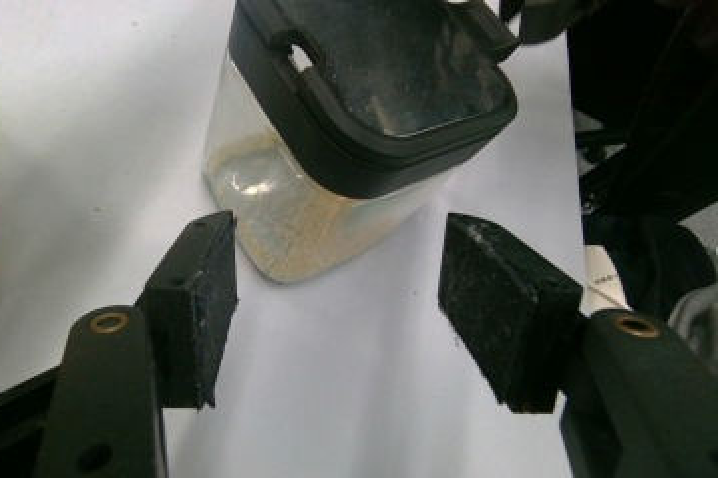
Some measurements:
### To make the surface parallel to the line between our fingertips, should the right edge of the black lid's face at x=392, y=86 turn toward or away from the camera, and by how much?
turn it toward the camera by 18 deg

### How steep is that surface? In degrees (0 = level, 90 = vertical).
2 deg

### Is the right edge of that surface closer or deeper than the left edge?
deeper

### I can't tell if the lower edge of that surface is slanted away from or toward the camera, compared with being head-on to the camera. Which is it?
toward

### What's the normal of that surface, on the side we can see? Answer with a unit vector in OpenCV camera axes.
[0.43, -0.42, -0.80]

